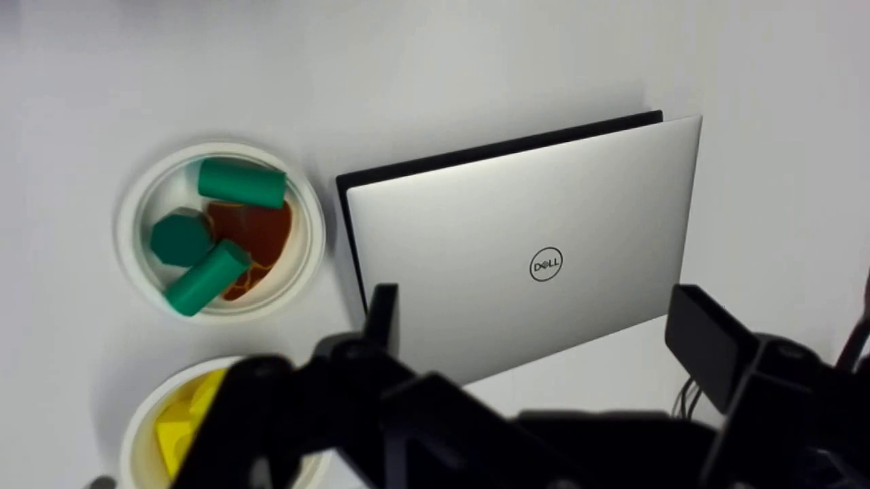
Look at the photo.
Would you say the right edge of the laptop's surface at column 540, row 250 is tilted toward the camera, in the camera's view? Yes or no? no
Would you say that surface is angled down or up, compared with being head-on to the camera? down
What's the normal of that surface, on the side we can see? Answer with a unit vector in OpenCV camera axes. [0.35, 0.32, -0.88]
